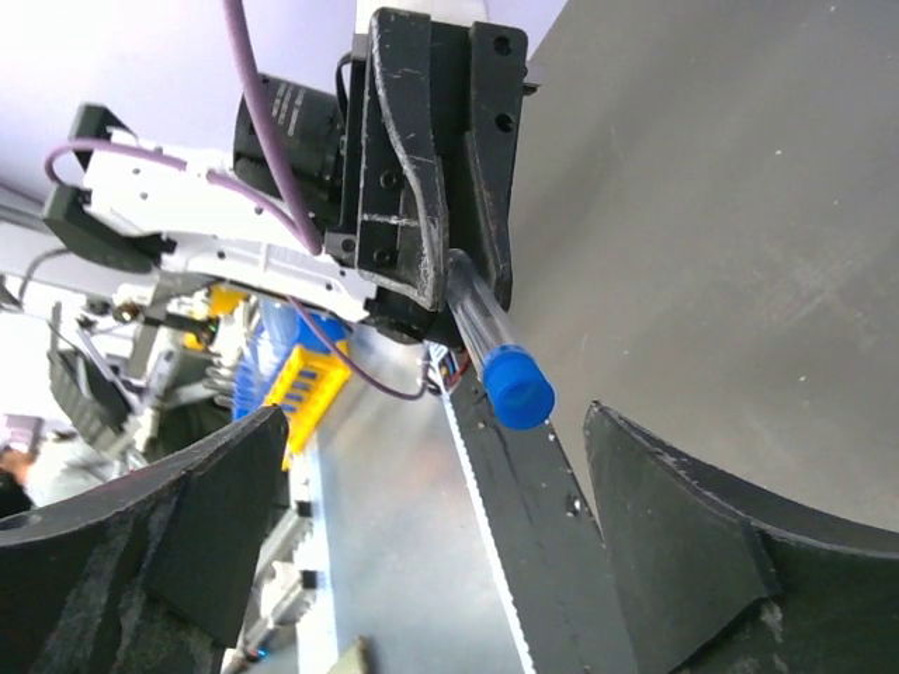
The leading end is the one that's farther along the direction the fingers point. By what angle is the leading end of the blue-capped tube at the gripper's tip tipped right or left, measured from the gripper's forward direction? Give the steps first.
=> Ends: upper [447, 252]; lower [535, 426]
Axis, lower to upper (right, down, forward): x=-0.15, y=-0.43, z=0.89
Fingers: x=0.00, y=-0.76, z=0.65
Result: left by 9 deg
